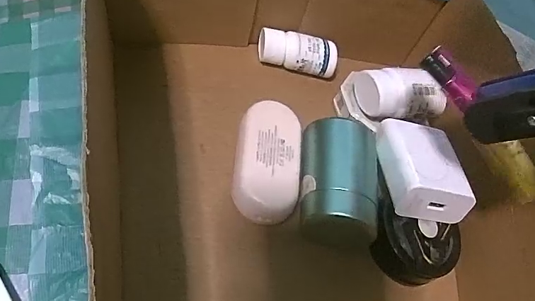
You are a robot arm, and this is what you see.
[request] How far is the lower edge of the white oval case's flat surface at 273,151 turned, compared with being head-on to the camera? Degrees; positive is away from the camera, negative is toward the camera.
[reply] -30
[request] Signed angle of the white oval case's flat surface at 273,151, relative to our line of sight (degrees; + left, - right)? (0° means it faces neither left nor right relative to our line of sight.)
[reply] -15
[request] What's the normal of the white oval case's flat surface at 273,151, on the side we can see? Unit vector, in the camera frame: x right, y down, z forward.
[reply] (0.21, -0.49, -0.85)
